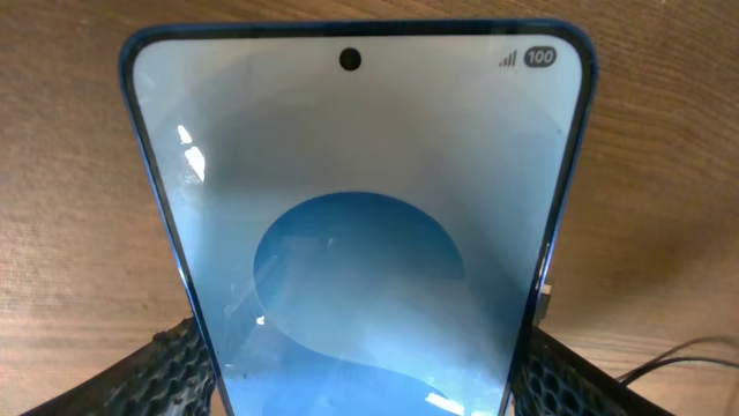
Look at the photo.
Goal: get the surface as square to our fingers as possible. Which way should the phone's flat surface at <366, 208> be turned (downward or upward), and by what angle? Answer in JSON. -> {"turn": "up", "degrees": 2}
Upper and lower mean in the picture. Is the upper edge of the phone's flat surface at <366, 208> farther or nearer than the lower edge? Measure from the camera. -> nearer
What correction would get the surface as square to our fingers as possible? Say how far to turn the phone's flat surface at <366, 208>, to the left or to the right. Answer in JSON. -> {"turn": "right", "degrees": 2}
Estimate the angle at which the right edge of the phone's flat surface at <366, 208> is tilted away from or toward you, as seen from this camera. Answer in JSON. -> {"direction": "toward", "degrees": 3}
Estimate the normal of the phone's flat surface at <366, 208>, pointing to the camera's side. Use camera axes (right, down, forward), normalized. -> [-0.04, 0.46, -0.88]
